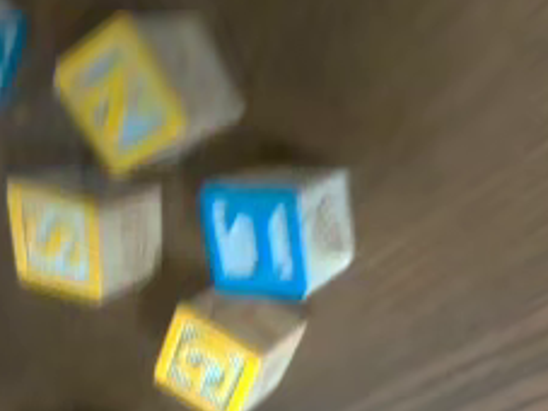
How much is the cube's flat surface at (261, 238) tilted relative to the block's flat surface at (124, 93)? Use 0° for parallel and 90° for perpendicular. 1°
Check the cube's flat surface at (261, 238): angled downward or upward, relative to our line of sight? Down
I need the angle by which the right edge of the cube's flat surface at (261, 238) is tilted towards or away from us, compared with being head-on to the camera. 30° towards
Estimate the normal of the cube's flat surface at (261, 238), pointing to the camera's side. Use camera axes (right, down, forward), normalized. (-0.47, 0.24, -0.85)
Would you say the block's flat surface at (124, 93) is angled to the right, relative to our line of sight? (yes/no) No
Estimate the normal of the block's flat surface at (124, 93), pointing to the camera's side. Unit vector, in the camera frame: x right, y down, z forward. (-0.46, 0.26, -0.85)
